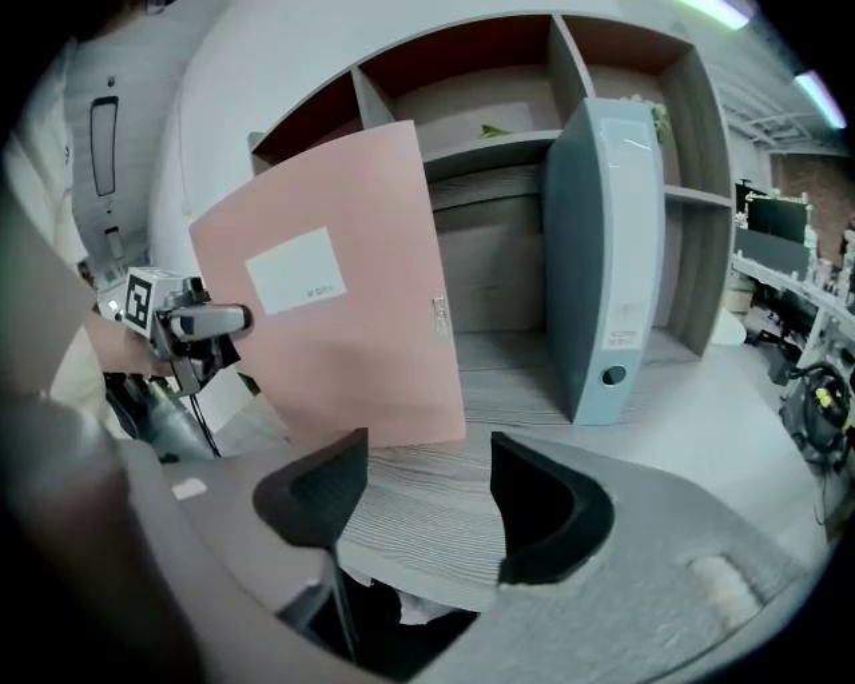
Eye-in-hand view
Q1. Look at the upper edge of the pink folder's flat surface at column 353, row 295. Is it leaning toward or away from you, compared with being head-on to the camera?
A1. toward

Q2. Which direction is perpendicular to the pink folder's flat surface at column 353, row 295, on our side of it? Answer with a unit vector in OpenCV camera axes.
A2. (-0.01, 0.50, -0.87)

